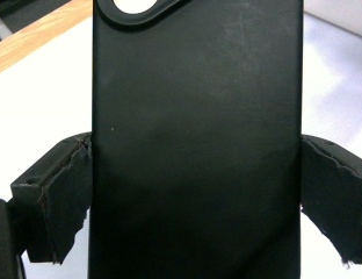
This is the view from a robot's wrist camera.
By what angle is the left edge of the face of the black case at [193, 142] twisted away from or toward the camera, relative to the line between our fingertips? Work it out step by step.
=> Normal (right, down, forward): (0.04, 0.08, -1.00)
Line between the fingertips: (1.00, 0.00, 0.04)
Result: 0 degrees.
